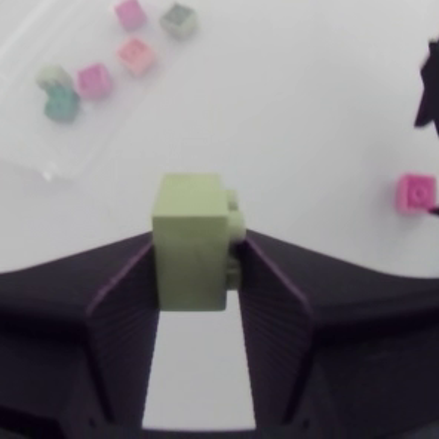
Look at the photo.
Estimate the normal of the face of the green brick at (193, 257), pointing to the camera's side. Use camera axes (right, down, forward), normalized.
[0.05, 0.40, -0.92]

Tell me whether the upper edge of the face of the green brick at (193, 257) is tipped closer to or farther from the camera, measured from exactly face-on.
closer to the camera

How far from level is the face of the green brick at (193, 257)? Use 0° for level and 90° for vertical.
34 degrees

